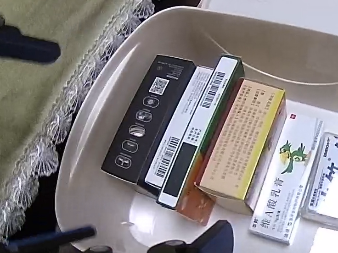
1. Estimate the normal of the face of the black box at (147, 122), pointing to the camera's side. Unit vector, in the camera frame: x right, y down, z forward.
x=-0.30, y=-0.40, z=-0.87
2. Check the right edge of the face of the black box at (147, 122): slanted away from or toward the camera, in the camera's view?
toward
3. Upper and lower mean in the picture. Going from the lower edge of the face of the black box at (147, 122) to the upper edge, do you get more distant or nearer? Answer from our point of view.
more distant
